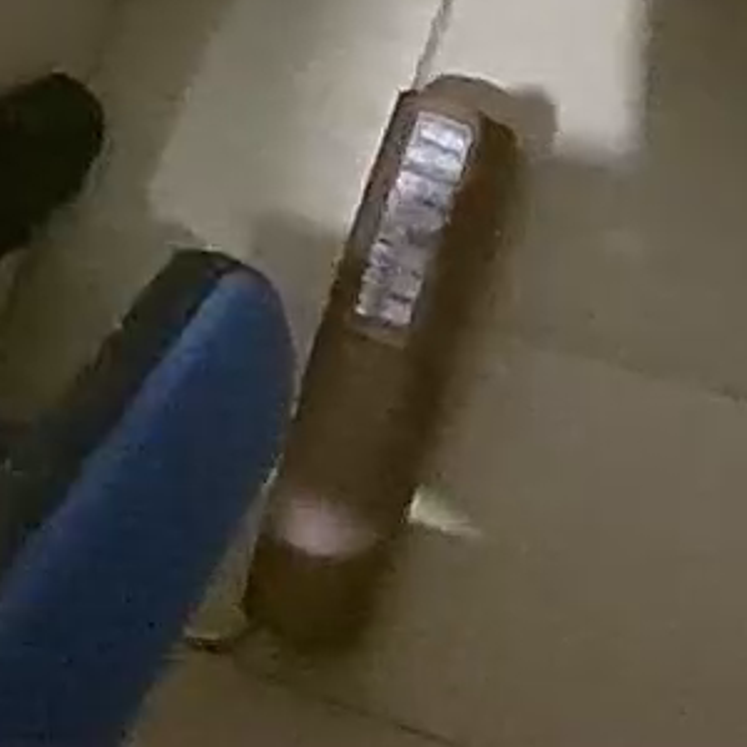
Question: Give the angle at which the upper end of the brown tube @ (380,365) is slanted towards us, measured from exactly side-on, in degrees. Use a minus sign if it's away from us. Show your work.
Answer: Ends: upper (471,84); lower (299,645)
Axis, lower to upper (right, down, forward): (0.31, -0.95, -0.07)
Result: 4

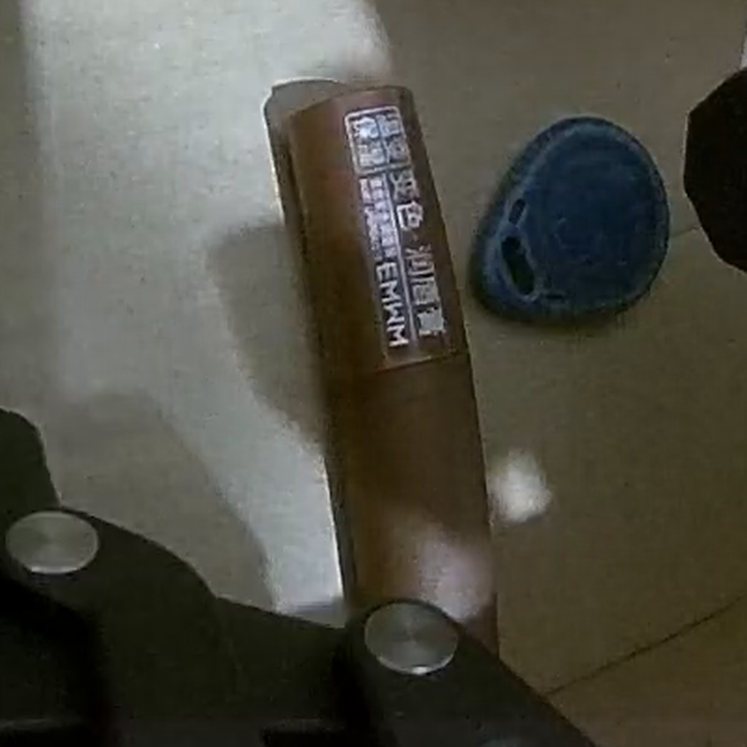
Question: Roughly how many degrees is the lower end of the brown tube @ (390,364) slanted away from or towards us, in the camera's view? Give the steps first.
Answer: Ends: lower (422,659); upper (335,70)
Axis, upper to lower (right, down, forward): (0.18, 0.98, 0.07)
Result: Away by 4°

